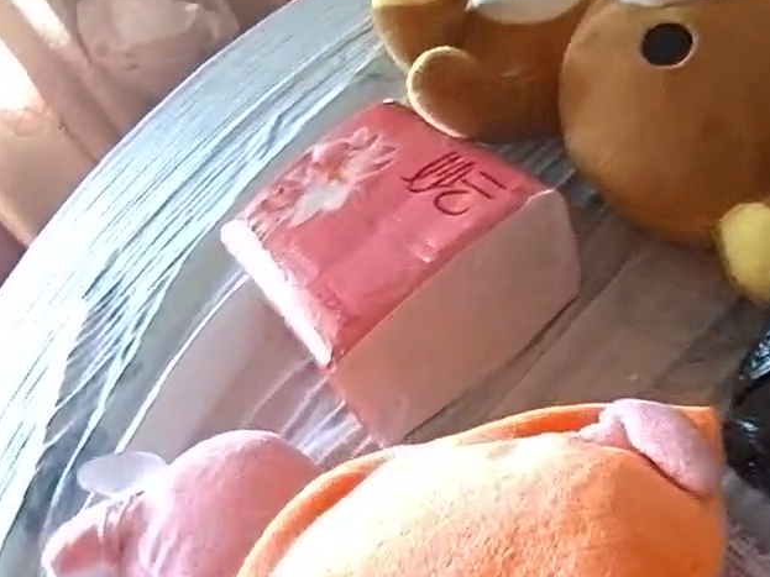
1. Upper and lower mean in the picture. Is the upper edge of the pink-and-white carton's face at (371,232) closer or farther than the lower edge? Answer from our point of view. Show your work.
Normal (right, down, forward): x=-0.47, y=-0.62, z=-0.63
Result: Farther.
